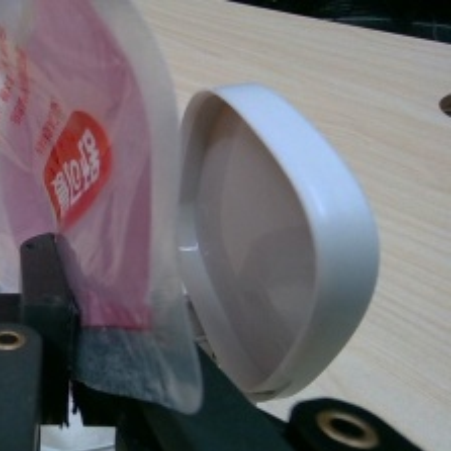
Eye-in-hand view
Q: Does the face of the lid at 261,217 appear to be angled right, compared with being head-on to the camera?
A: No
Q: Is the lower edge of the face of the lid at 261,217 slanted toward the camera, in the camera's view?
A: No
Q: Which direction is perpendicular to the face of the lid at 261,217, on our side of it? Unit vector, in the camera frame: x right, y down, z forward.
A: [-0.92, 0.17, -0.35]
